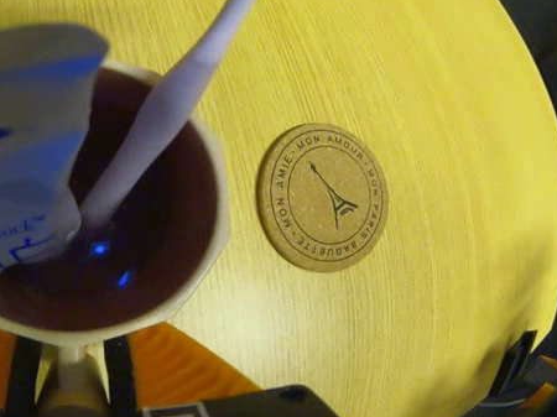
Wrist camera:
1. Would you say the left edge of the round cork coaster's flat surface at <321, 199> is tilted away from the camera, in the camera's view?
no
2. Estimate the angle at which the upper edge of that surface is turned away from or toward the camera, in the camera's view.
8° away from the camera
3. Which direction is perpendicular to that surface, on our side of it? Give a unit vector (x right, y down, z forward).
[0.50, -0.09, -0.86]
